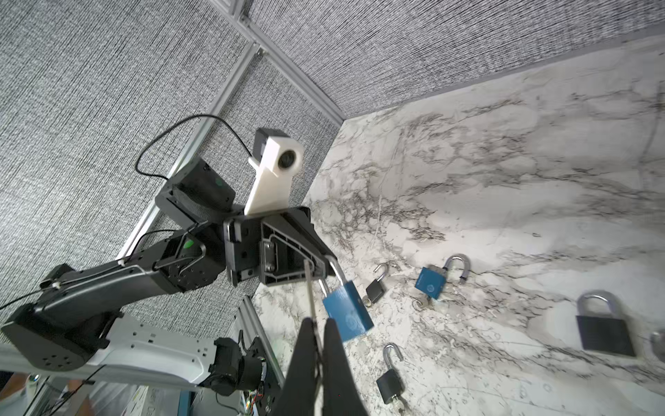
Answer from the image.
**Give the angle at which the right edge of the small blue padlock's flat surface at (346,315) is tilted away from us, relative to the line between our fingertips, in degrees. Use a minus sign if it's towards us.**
-41

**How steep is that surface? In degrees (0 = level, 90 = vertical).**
31°.

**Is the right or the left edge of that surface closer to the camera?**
Right.

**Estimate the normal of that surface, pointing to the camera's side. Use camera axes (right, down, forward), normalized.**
x=-0.62, y=0.00, z=-0.79

